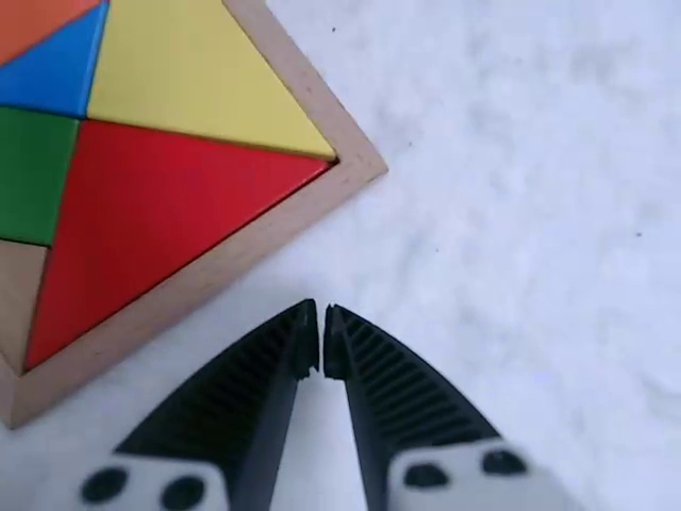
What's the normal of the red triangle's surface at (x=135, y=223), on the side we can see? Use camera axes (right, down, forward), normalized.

x=0.01, y=-0.06, z=-1.00

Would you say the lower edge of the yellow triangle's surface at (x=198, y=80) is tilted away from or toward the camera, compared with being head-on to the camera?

Toward

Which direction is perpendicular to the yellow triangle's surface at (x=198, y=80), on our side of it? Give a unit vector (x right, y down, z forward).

x=0.00, y=-0.09, z=-1.00

